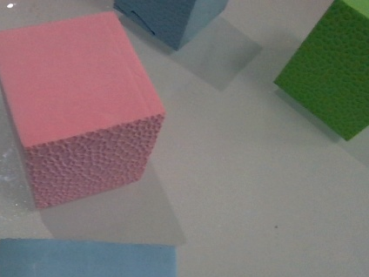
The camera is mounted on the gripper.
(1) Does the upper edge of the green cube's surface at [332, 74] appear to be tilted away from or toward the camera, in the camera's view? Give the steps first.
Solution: Normal (right, down, forward): x=-0.63, y=0.54, z=-0.56
Result: Toward
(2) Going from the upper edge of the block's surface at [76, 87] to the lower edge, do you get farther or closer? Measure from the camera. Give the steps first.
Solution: Normal (right, down, forward): x=0.28, y=-0.57, z=-0.78
Result: Closer
